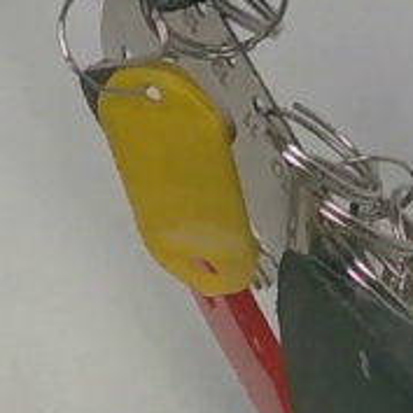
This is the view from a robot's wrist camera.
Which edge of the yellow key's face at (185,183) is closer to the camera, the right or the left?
right

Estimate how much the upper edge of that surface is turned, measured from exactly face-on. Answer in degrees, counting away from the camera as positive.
-39

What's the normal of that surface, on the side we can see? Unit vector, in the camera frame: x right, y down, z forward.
x=-0.33, y=0.60, z=-0.73

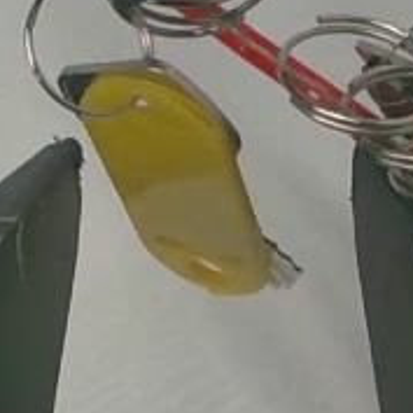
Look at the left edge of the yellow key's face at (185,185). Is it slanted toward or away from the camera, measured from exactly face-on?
away

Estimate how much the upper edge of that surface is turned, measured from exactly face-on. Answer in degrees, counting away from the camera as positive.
-50

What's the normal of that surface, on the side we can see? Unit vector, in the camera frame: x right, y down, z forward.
x=-0.29, y=0.74, z=-0.60

